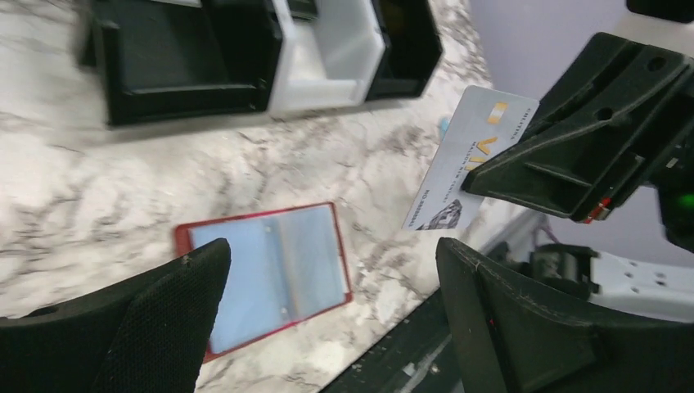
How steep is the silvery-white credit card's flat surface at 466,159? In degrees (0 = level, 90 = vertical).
47°
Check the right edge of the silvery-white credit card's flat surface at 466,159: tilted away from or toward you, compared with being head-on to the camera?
Away from me
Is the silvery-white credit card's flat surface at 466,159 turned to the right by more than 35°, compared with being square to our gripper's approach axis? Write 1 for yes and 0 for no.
0
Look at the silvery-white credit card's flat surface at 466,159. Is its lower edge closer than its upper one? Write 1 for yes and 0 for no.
0
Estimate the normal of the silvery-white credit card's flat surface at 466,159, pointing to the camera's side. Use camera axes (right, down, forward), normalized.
x=0.35, y=0.56, z=-0.75
